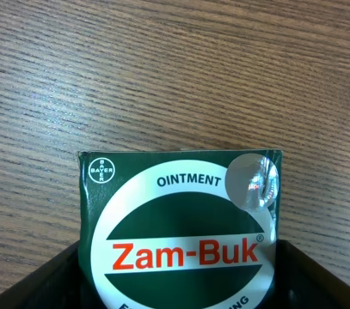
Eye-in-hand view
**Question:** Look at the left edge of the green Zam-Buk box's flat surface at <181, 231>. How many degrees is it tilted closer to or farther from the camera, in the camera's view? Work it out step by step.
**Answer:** Normal (right, down, forward): x=0.08, y=-0.04, z=-1.00
Result: Closer by 6 deg.

